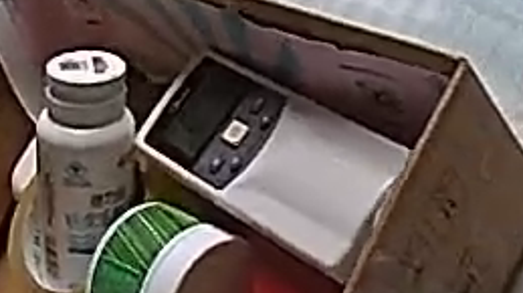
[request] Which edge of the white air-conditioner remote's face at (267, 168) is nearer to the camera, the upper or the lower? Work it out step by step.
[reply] Normal (right, down, forward): x=-0.55, y=-0.51, z=-0.67
Result: the lower edge
